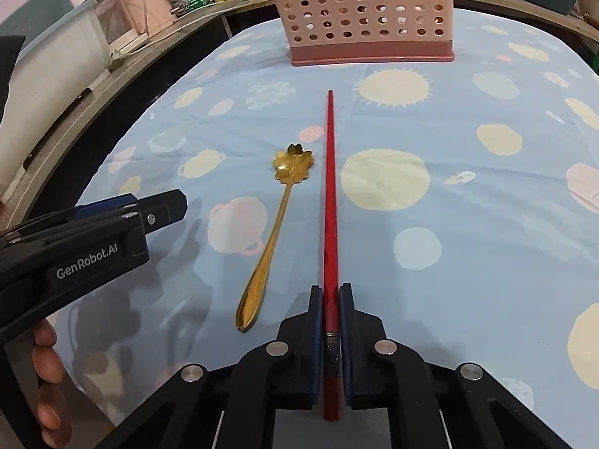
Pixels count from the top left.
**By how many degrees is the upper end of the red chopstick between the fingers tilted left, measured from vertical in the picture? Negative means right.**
0

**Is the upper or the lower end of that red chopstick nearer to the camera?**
the lower end

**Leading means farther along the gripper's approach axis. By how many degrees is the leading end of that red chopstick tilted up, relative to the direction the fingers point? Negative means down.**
40

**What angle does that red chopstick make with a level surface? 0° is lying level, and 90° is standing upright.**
2 degrees

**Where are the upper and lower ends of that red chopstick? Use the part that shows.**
330,90 and 332,421

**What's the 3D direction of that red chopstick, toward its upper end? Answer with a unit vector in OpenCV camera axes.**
[0.06, -0.81, 0.58]

